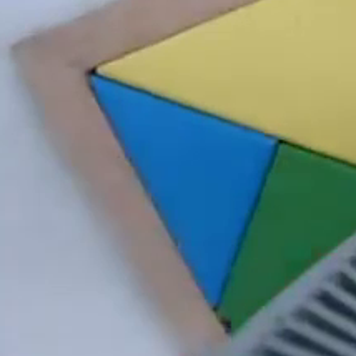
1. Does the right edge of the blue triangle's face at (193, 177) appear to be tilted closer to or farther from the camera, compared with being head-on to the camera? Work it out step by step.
Normal (right, down, forward): (-0.33, 0.22, -0.92)
Result: closer
